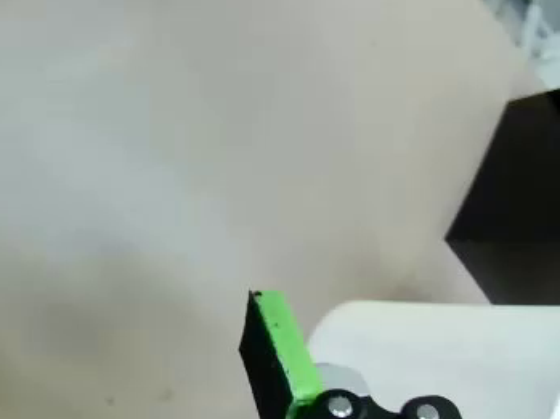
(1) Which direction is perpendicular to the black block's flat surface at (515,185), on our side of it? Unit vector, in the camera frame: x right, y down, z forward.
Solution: (-0.66, -0.65, -0.38)
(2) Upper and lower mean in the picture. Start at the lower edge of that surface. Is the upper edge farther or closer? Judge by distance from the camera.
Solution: Farther.
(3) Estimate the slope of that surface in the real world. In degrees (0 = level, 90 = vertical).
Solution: 89°.
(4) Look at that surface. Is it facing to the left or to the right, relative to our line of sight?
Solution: To the left.
